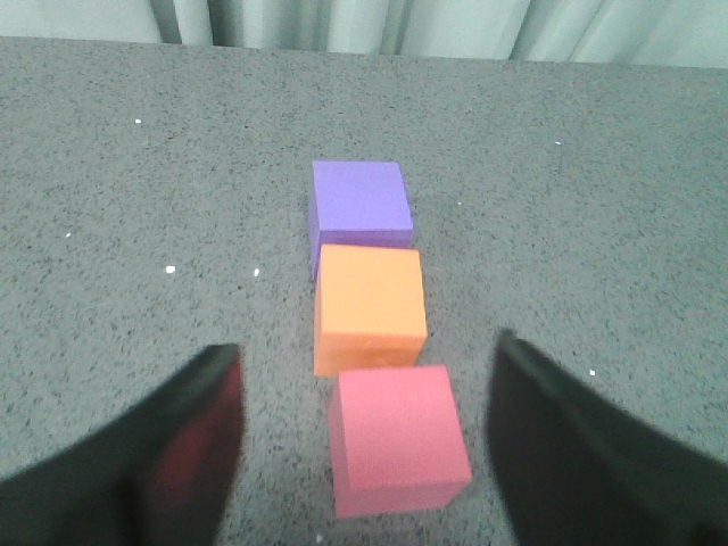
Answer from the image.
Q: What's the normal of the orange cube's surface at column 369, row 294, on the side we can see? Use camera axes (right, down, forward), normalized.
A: x=0.13, y=-0.55, z=-0.82
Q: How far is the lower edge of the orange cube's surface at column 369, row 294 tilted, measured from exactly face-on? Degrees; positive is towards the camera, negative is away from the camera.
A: 32
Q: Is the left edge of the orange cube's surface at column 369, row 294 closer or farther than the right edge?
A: closer
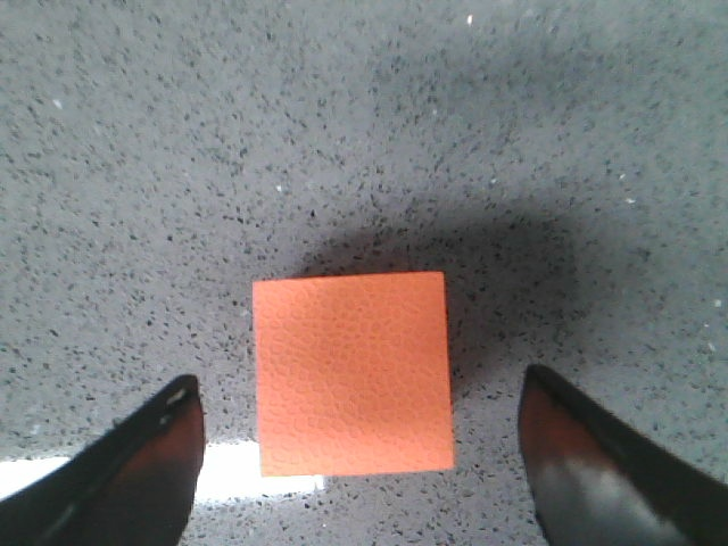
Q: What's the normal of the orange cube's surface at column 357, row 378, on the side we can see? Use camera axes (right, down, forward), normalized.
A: x=0.04, y=-0.07, z=-1.00
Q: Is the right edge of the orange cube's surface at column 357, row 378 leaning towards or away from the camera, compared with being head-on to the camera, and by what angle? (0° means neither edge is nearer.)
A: away by 2 degrees
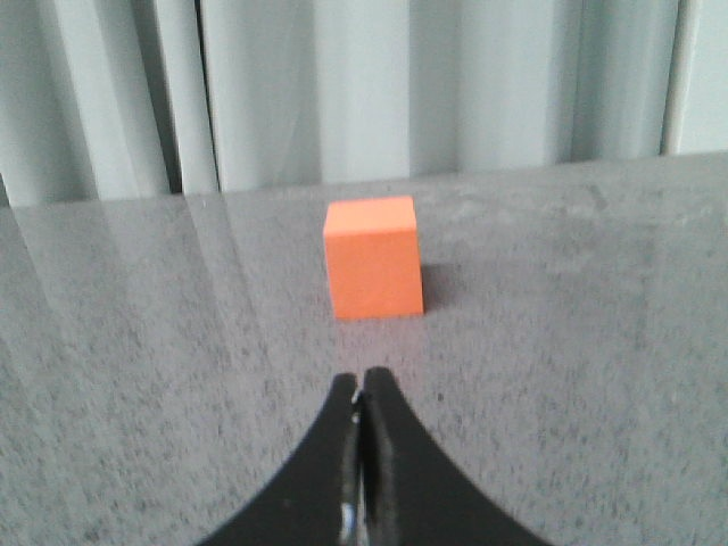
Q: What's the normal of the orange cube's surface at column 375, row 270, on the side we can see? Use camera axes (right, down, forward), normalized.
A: x=-0.01, y=0.43, z=-0.90
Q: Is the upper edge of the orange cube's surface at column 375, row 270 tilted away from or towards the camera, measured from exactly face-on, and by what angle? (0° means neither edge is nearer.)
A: towards by 25 degrees
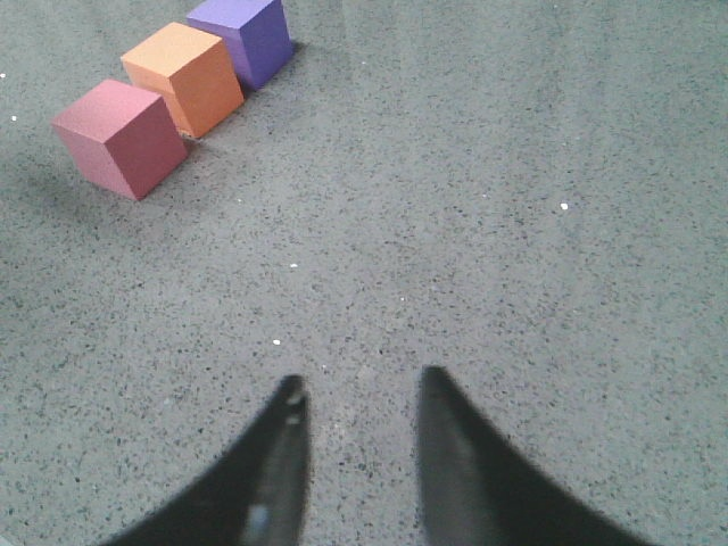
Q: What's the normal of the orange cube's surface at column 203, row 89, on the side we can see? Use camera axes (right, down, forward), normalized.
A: x=0.80, y=0.43, z=-0.43
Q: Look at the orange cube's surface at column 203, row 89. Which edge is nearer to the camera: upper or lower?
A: upper
